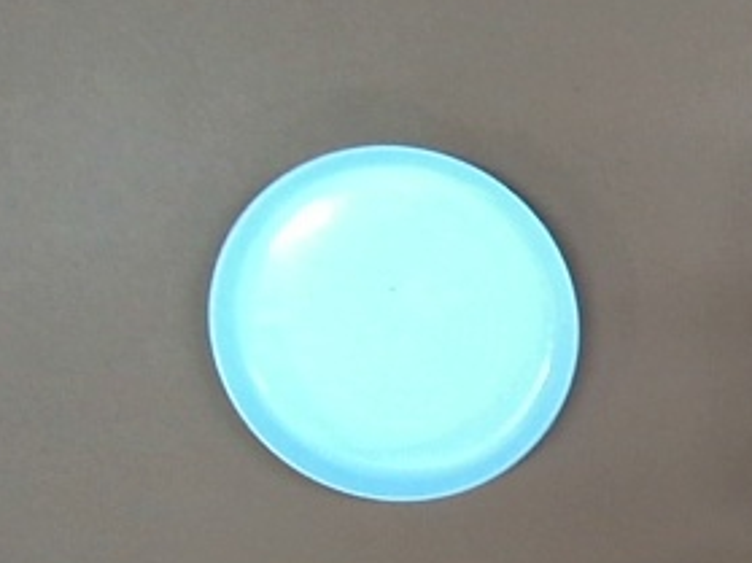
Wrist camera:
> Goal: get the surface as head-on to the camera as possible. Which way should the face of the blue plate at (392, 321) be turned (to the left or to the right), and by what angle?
Turn it right by 4 deg
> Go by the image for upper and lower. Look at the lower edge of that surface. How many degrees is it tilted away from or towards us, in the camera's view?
Away by 6 deg
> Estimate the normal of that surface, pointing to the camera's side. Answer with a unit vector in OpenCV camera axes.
(-0.08, 0.06, -0.99)
